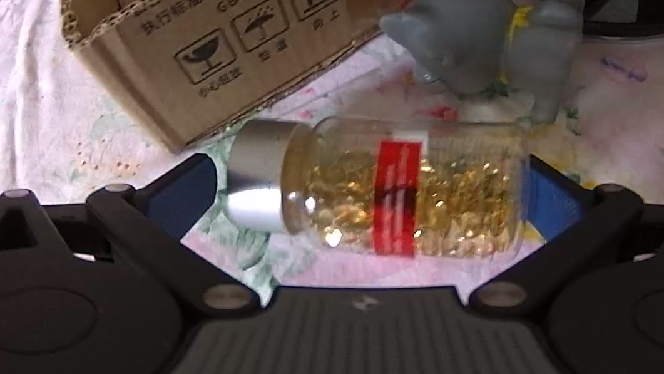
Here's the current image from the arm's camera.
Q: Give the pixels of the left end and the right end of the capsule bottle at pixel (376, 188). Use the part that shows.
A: (227, 168) and (525, 198)
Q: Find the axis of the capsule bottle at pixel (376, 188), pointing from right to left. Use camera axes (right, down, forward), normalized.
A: (-0.96, -0.11, 0.27)
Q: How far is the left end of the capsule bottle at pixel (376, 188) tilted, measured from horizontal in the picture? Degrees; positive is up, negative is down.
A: 6
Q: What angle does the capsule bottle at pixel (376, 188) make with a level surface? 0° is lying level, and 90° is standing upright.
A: 2 degrees
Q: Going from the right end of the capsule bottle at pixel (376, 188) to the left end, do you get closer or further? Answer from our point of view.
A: further
